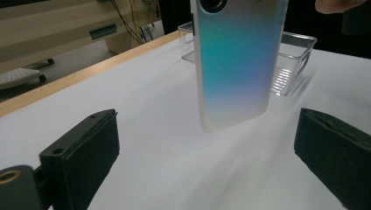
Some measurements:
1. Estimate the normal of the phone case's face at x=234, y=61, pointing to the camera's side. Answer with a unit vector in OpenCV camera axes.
(0.32, 0.54, -0.78)
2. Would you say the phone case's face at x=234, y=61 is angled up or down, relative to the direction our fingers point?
Down
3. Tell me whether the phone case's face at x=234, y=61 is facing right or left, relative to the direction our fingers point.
Right
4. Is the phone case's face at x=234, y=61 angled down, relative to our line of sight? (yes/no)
Yes
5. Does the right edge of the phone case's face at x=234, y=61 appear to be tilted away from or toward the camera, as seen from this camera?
Away
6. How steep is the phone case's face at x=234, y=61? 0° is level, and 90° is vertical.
86 degrees
